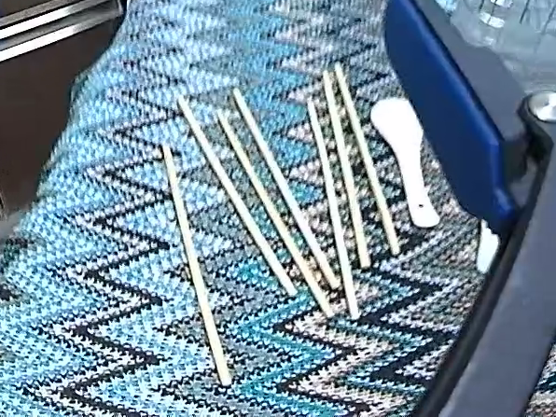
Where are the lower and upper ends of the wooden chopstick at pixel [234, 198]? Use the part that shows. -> [294, 295] and [178, 97]
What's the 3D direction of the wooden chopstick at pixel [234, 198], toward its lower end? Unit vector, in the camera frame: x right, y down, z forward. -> [0.47, 0.77, -0.43]
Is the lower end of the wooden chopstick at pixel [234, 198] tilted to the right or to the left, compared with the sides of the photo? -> right
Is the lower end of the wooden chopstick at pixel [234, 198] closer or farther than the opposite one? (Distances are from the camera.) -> closer
